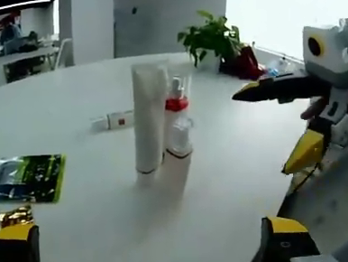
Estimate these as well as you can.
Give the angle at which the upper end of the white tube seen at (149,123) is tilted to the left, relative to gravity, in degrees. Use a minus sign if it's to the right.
0
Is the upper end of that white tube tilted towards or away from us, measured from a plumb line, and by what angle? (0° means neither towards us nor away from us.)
3 degrees away from us
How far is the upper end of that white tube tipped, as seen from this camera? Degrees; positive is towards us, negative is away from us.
30
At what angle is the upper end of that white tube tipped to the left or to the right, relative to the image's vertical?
2 degrees to the right
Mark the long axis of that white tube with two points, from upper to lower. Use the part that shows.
(150,63) and (147,183)
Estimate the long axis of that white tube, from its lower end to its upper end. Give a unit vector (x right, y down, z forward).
(0.09, -0.88, -0.48)
